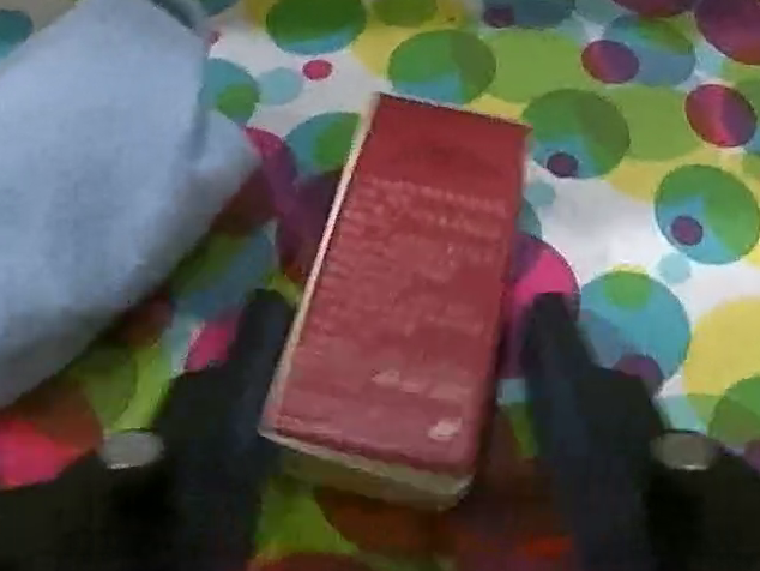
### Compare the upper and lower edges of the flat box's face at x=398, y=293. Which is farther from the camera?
upper

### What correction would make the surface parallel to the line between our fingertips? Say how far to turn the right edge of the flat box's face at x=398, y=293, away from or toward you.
turn it 2° toward me

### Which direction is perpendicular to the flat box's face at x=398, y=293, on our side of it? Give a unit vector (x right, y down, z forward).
(0.01, -0.46, -0.89)

